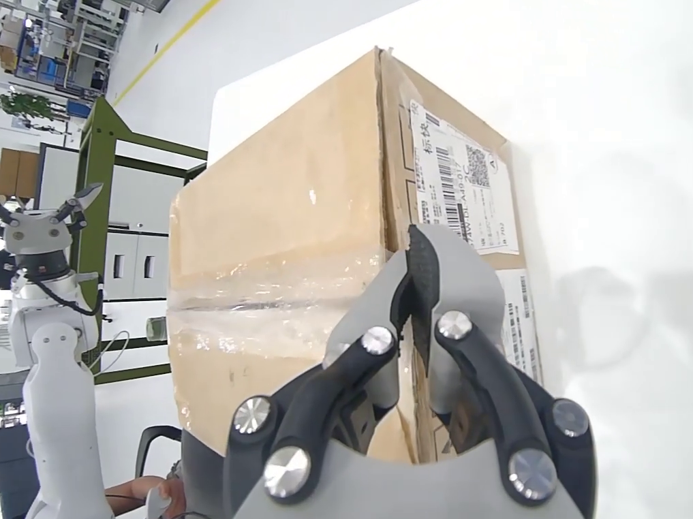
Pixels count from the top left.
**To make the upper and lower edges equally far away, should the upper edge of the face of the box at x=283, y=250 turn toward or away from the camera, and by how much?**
turn it toward the camera by 4 degrees

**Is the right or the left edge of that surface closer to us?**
right

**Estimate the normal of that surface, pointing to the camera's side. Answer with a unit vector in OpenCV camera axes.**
[-0.76, -0.01, -0.65]

